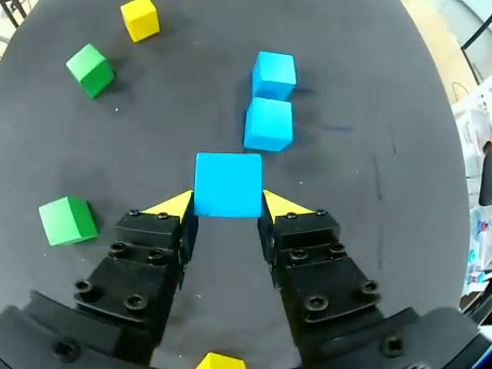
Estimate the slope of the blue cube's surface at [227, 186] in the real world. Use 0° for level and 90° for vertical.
5 degrees

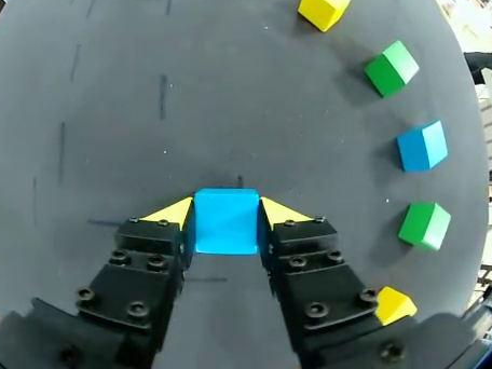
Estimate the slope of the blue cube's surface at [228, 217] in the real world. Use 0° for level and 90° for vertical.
12 degrees

